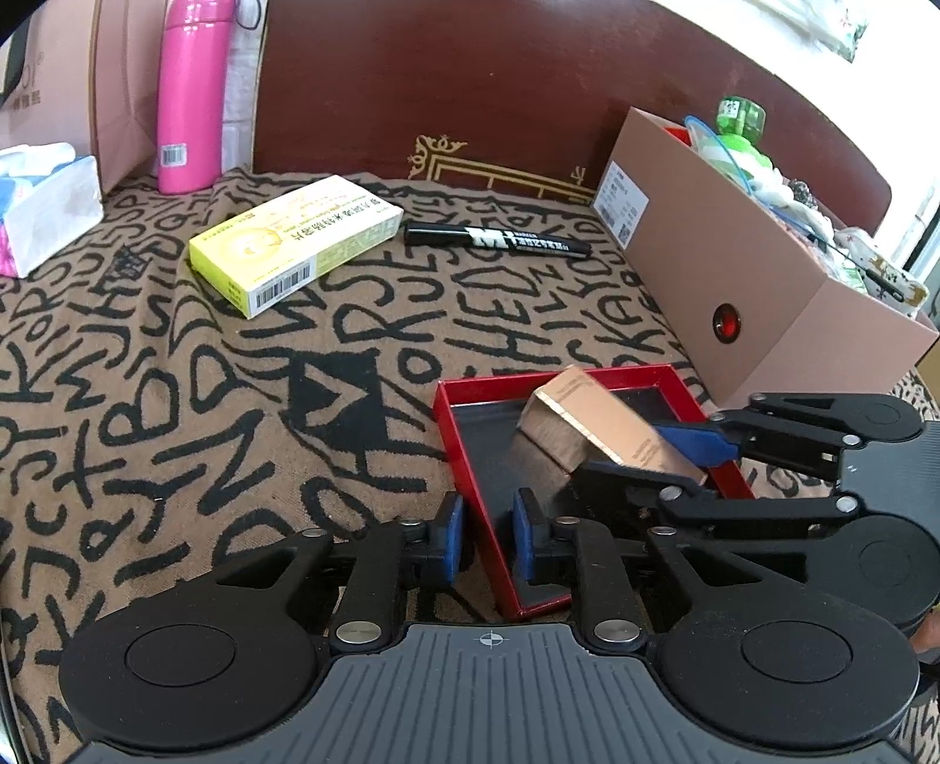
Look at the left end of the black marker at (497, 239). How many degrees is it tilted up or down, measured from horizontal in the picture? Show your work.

Ends: left (403, 231); right (590, 252)
Result: up by 7°

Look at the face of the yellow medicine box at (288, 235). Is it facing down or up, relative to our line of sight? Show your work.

Normal (right, down, forward): x=0.26, y=-0.59, z=-0.76
Result: up

